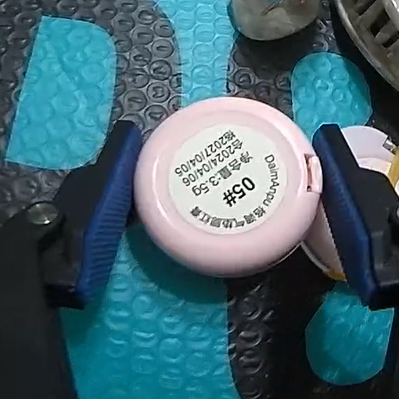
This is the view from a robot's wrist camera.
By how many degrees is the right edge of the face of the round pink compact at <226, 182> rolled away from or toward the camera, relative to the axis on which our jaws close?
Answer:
3 degrees toward the camera.
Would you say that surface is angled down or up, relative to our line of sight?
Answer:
Up.
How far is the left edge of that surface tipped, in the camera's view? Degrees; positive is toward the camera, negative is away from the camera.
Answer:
-1
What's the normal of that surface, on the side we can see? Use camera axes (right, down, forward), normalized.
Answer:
[-0.08, -0.23, -0.97]
